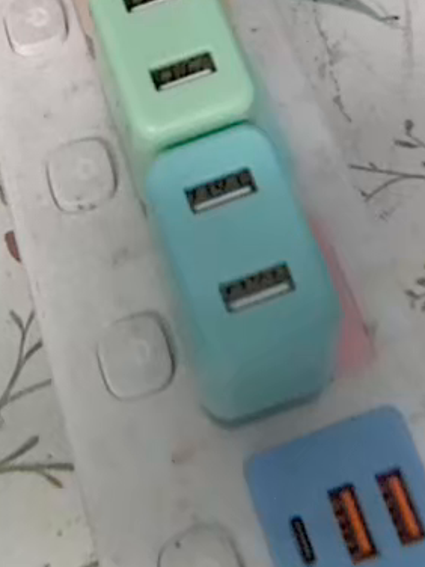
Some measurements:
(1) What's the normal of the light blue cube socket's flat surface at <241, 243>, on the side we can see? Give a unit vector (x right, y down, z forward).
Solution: [-0.02, -0.32, -0.95]
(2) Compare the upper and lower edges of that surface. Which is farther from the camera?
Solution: Upper
